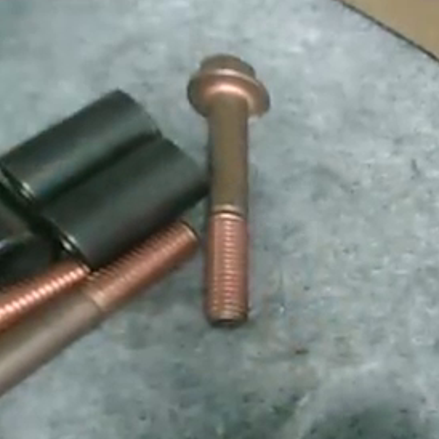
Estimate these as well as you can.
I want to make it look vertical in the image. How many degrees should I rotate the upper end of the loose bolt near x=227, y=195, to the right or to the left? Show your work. Ends: upper x=229, y=56; lower x=226, y=324
Result: Turn it 1 deg to the left
